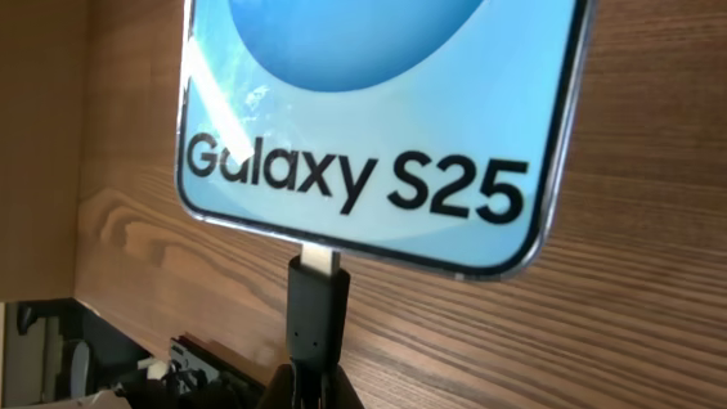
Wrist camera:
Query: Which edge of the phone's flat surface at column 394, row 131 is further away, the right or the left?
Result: The left edge
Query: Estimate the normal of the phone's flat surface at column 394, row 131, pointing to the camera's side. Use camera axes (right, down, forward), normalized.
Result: [-0.40, 0.01, -0.92]
